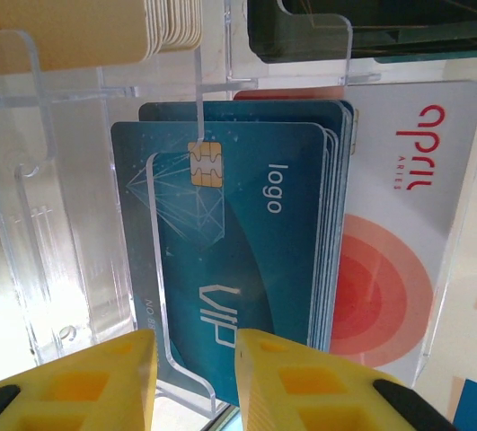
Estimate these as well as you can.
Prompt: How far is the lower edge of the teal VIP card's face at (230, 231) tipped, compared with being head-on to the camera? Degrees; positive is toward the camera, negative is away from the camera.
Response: -24

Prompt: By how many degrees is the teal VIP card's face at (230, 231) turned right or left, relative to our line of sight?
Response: 20° left

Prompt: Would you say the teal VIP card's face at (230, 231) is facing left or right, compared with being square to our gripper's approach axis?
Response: left

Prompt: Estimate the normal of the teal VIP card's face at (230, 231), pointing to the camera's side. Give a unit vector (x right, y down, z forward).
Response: (-0.30, 0.35, -0.89)

